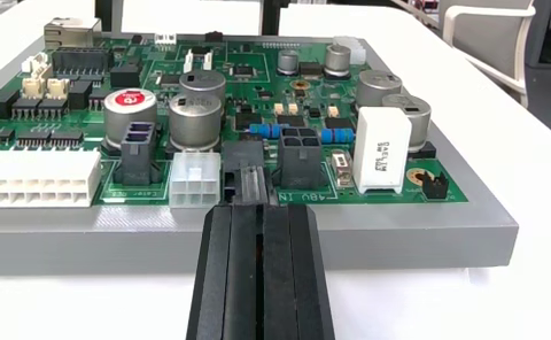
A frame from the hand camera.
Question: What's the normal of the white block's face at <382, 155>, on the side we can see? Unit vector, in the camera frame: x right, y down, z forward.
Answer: (0.03, 0.49, -0.87)

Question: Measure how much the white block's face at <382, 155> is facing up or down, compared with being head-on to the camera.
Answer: Down by 28°

